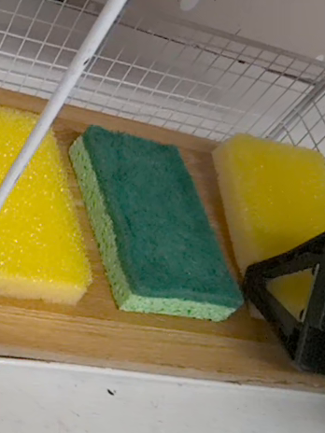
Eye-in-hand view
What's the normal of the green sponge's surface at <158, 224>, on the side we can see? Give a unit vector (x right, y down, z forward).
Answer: [0.54, -0.63, -0.55]
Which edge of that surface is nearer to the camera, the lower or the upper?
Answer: lower
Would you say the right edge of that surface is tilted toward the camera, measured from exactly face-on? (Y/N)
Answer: N
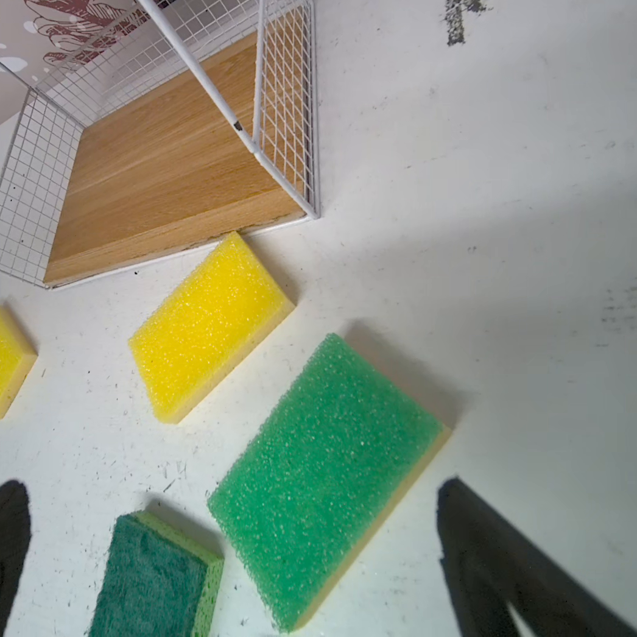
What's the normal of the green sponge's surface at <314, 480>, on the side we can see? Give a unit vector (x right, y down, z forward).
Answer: [-0.40, -0.28, -0.87]
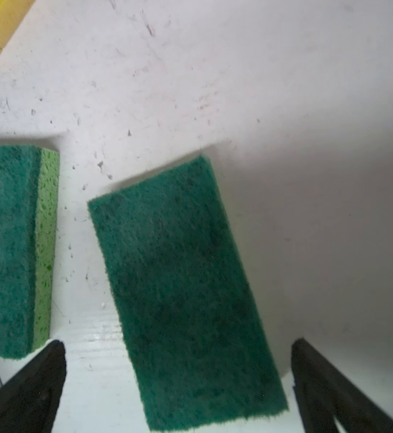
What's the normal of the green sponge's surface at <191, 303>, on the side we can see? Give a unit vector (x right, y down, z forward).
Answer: [-0.15, -0.04, -0.99]
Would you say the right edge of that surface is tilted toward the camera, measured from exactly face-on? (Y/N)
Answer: Y
